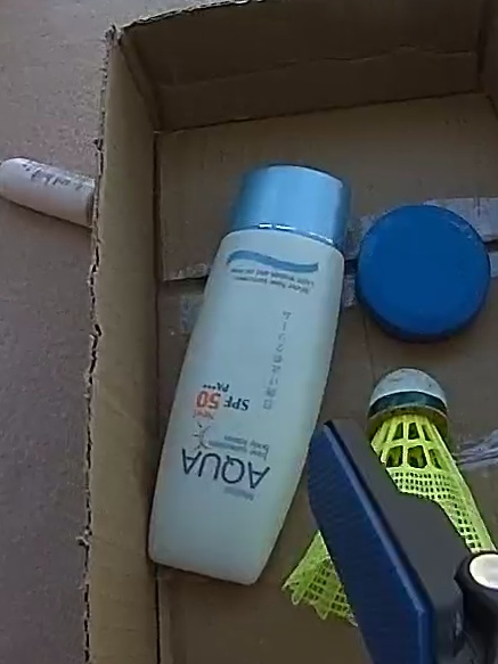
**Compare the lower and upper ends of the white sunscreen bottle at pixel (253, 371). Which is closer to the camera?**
Lower

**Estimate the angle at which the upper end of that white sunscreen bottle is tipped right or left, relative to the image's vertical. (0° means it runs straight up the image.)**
Right by 13°

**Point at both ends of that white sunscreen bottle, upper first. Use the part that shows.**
(294, 163) and (201, 577)

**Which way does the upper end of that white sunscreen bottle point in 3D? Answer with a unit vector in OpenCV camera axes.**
(0.20, -0.92, 0.34)

